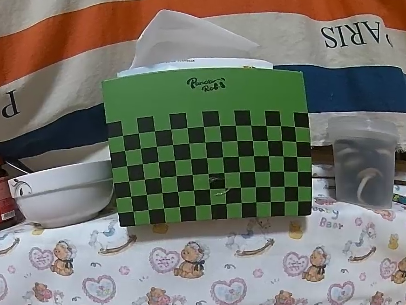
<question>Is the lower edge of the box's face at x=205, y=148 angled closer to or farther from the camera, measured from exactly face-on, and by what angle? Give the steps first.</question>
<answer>Normal (right, down, forward): (0.08, -0.01, -1.00)
Result: 1 degree closer to the camera</answer>
